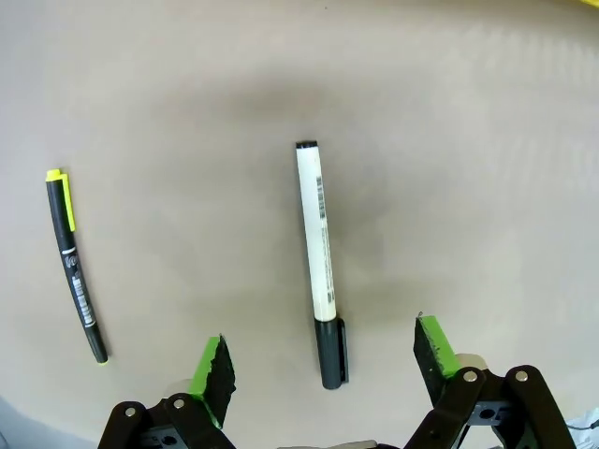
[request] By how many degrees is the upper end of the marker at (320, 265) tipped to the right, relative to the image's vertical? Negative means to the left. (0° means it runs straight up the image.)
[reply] -8
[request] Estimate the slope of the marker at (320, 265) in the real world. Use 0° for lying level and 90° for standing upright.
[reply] 4 degrees
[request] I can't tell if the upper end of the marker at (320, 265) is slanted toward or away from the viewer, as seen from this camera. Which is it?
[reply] toward
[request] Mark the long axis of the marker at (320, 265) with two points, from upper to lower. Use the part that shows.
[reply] (303, 141) and (337, 388)
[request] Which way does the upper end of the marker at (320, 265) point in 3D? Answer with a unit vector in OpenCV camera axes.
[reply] (-0.15, -0.96, -0.24)
